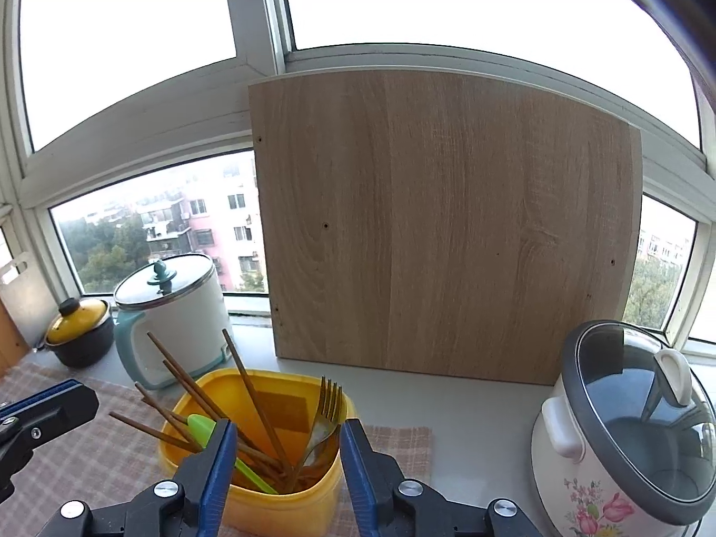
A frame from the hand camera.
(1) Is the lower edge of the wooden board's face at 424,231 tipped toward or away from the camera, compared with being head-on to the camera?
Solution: Away.
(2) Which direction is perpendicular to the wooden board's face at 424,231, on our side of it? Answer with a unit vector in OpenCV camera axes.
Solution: x=-0.14, y=0.28, z=-0.95
